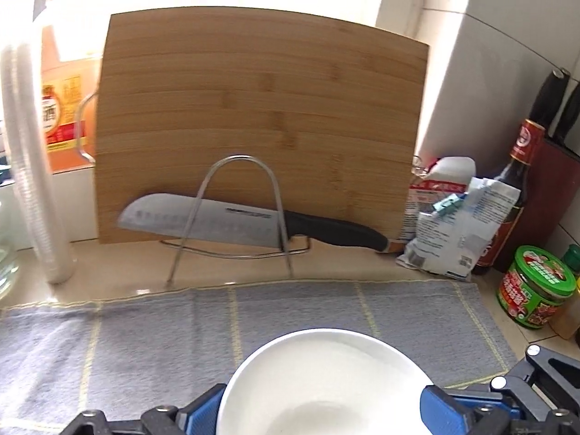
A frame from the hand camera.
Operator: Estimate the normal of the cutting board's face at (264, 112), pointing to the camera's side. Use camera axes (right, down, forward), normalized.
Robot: [0.21, 0.24, -0.95]
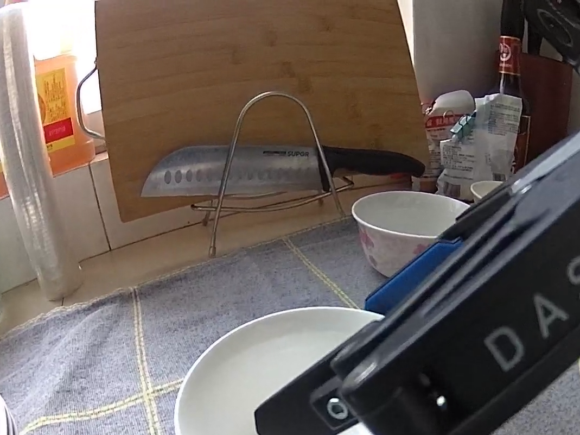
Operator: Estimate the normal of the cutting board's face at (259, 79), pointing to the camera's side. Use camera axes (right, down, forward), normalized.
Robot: [0.35, -0.04, -0.94]
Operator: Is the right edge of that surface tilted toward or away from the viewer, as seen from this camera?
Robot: Away from the viewer
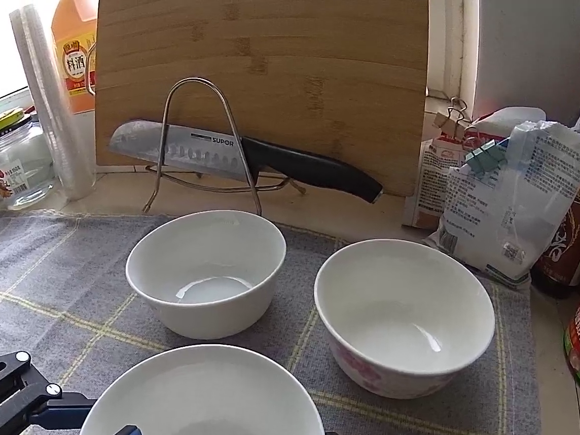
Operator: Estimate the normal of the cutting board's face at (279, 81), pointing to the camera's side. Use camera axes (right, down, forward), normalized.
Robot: [-0.29, 0.17, -0.94]
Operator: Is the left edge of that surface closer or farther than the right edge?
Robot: Farther
